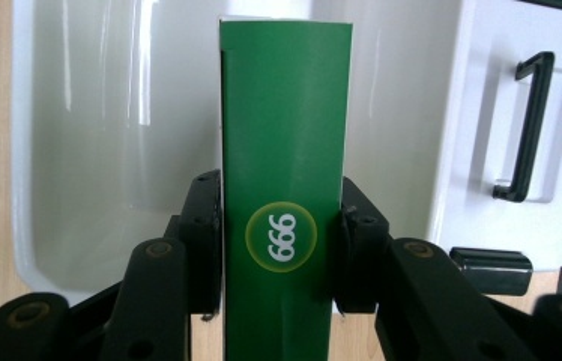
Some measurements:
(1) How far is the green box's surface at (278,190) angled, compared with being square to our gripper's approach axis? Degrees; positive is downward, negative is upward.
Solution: -8
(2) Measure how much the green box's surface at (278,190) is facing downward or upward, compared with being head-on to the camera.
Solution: 12 deg downward
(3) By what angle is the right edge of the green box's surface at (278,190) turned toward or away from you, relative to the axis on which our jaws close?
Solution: 0 deg
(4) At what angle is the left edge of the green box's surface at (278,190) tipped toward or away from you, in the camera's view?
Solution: 6 deg toward me
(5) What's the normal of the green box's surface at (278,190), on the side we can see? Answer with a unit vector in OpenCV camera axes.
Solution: x=0.12, y=0.17, z=-0.98
